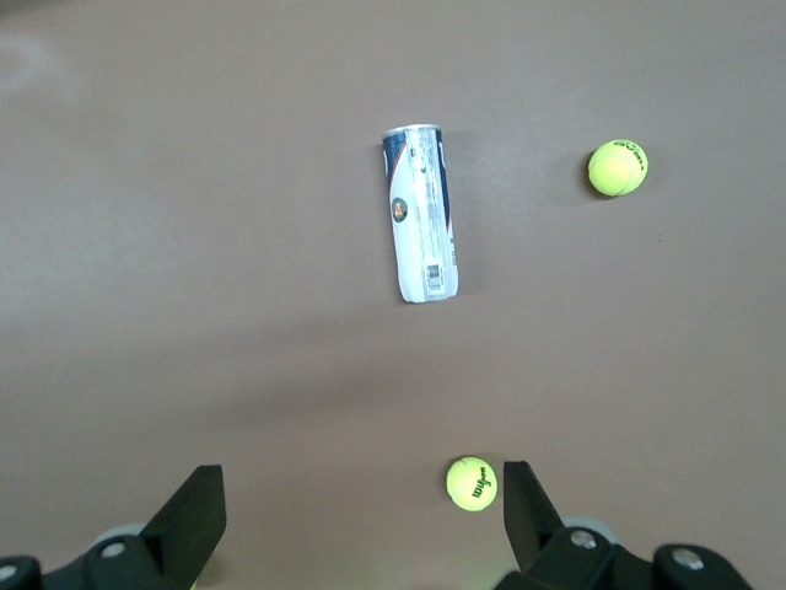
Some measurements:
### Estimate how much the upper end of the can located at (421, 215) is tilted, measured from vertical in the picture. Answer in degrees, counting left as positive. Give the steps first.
Ends: upper (409, 125); lower (432, 301)
Result: 7

